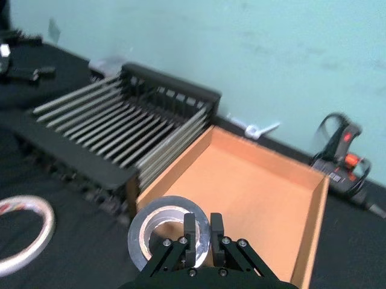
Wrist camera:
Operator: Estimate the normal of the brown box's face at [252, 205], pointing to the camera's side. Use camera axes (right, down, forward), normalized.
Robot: x=0.09, y=-0.78, z=-0.62
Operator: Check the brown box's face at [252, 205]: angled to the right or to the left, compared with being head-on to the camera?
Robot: To the right.
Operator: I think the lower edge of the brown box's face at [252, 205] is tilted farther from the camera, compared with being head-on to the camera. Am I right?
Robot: Nope.
